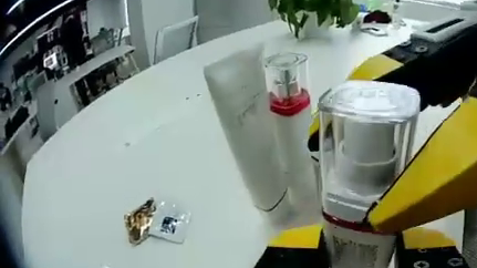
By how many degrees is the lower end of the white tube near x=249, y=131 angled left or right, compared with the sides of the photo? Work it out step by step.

Ends: lower x=276, y=208; upper x=231, y=51
Result: Right by 16 deg.

